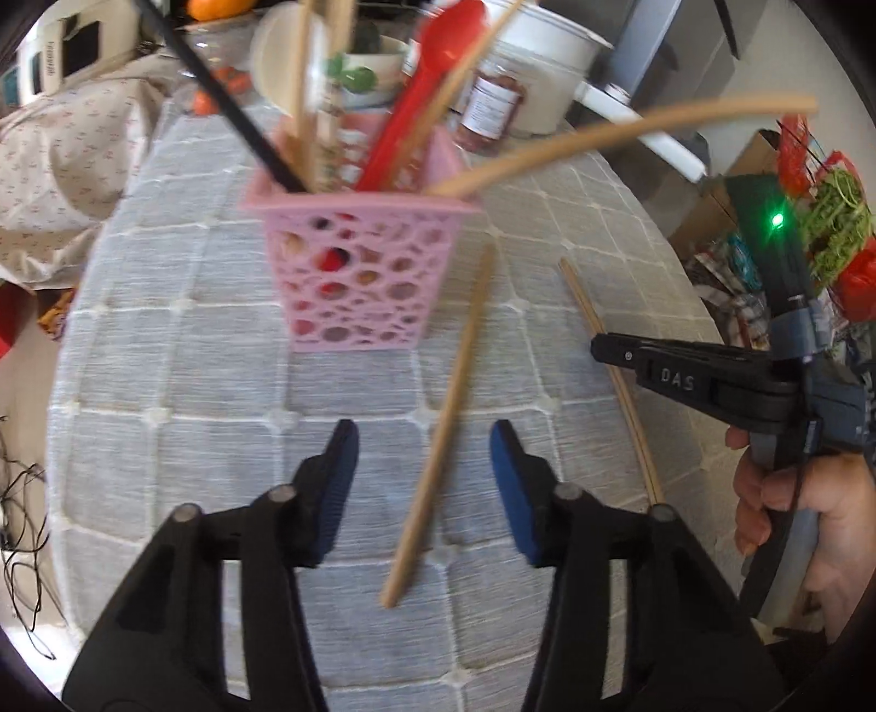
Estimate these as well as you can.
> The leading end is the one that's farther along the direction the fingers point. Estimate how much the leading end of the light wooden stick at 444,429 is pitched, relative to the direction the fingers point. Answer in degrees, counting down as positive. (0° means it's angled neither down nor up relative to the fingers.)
-41
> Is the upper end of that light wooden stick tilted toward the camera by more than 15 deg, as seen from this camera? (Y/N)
N
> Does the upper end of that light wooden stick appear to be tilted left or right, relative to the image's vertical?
Right
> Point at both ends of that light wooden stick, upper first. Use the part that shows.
492,245 and 388,608
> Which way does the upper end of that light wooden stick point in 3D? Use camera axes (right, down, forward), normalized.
[0.26, -0.81, 0.52]
